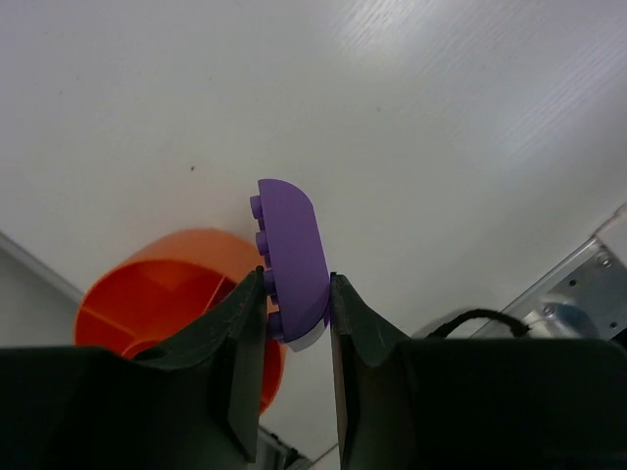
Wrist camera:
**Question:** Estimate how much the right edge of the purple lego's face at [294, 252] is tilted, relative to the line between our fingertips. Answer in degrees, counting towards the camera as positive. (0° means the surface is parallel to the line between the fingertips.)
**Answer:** -4

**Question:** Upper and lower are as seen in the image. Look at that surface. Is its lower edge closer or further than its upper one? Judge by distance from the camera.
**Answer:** Closer.

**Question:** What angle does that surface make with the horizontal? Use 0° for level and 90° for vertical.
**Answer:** 39 deg.

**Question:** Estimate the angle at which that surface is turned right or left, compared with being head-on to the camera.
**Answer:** Right by 1 deg.

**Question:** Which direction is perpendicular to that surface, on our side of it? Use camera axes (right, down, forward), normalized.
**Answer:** [0.07, -0.36, -0.93]

